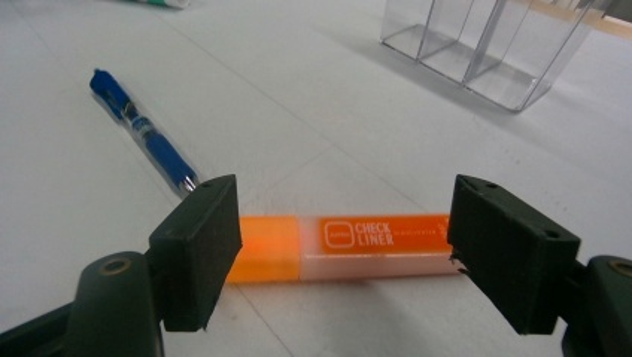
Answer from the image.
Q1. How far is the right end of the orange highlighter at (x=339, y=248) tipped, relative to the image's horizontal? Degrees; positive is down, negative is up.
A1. -1

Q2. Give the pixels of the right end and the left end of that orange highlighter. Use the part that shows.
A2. (x=457, y=245) and (x=227, y=250)

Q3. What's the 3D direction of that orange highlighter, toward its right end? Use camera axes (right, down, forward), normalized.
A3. [1.00, -0.01, 0.07]

